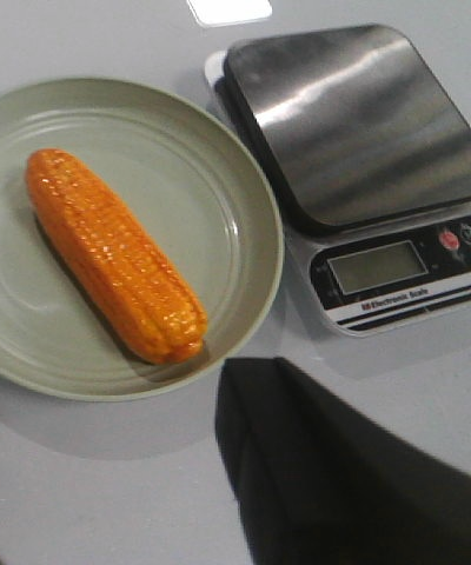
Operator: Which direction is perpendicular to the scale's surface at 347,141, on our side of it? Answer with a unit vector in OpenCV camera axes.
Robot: [0.33, -0.41, -0.85]
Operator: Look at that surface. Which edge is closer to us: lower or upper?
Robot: Lower.
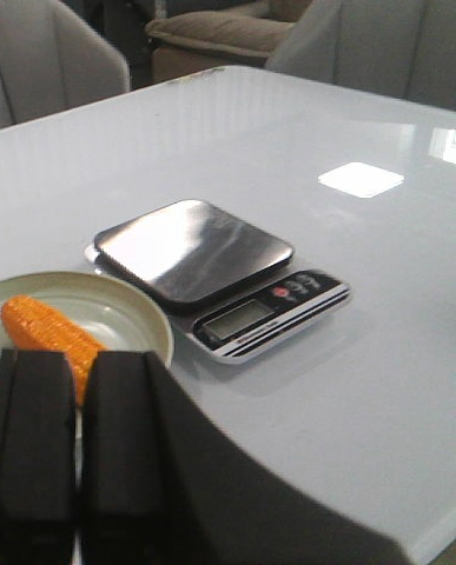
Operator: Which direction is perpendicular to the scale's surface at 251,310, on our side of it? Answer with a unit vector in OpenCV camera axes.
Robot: [0.12, -0.77, -0.63]
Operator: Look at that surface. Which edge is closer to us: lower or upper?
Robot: Lower.
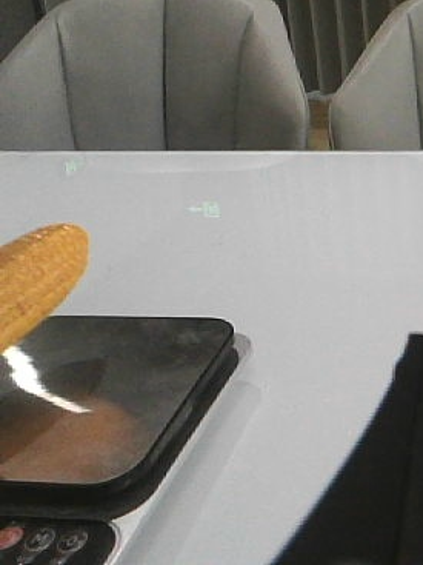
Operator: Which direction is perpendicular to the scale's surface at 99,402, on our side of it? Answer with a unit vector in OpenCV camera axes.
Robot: [-0.17, -0.88, -0.44]
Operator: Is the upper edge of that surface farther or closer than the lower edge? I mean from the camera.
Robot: Farther.
